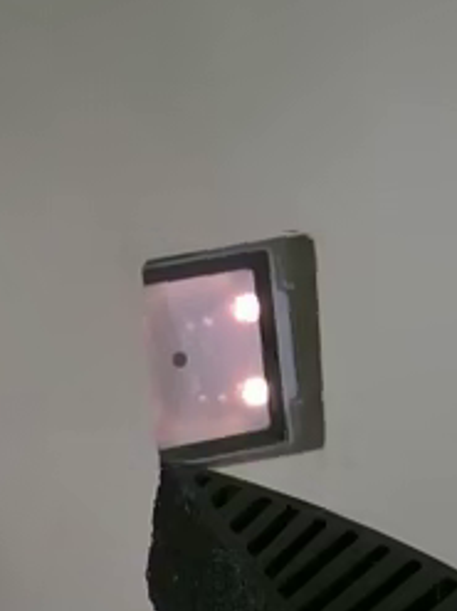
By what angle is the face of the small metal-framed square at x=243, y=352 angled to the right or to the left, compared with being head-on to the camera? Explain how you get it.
Normal (right, down, forward): [0.46, 0.02, -0.89]
Result: Right by 28°
